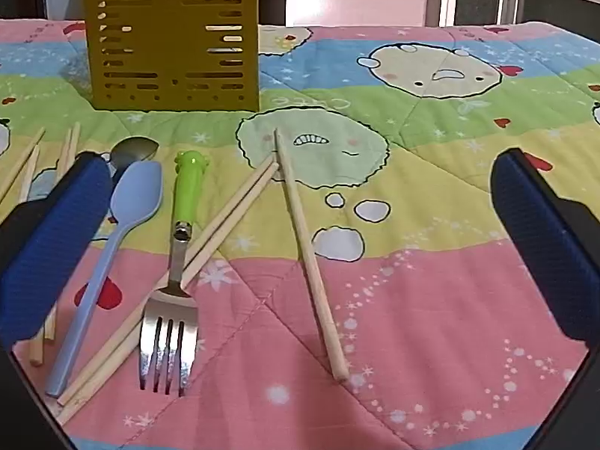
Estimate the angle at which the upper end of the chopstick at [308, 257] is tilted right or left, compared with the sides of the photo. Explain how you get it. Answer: Ends: upper [276, 129]; lower [343, 382]
Result: 15 degrees left.
